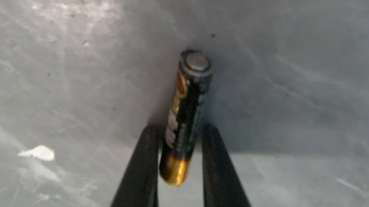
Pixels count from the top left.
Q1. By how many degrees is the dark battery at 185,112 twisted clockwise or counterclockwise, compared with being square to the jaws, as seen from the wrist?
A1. CW by 10°.

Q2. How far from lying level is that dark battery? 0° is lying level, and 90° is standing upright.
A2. 3°.

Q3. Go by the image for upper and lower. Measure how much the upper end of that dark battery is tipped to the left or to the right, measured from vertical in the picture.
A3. Right by 12°.

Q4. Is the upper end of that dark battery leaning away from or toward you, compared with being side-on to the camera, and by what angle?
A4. Toward by 44°.

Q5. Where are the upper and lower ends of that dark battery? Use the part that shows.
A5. 198,51 and 170,184

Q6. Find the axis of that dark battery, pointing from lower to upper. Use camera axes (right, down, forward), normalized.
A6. x=0.17, y=-0.74, z=-0.65

